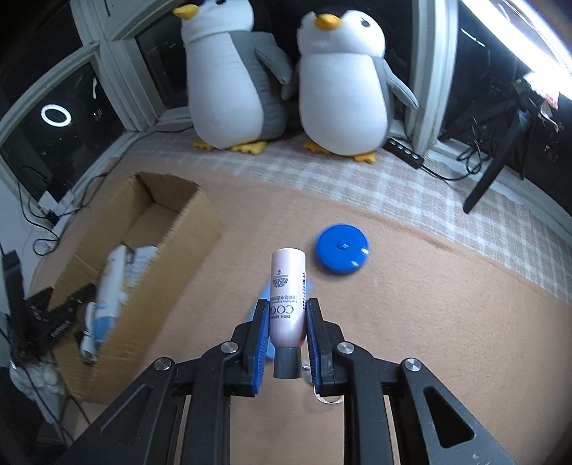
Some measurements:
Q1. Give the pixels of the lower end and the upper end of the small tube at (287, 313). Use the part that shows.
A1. (287, 378) and (288, 248)

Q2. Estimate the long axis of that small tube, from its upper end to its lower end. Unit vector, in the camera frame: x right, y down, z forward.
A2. (-0.01, 0.87, -0.49)

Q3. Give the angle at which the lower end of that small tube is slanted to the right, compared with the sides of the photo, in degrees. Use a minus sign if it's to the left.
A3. 0

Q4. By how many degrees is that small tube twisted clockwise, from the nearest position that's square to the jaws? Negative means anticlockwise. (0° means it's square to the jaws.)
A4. 0

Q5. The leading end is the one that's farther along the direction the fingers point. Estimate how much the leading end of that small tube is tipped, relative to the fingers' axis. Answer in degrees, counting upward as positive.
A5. 50

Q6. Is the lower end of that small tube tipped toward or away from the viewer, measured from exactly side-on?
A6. toward

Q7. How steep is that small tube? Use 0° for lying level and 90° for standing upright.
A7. 5°

